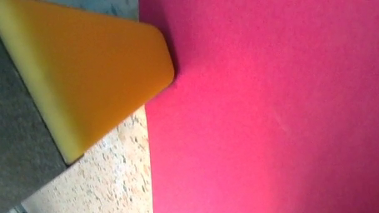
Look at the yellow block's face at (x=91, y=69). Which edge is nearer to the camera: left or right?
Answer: Left.
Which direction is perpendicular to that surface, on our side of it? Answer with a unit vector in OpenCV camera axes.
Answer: (0.69, -0.04, -0.73)
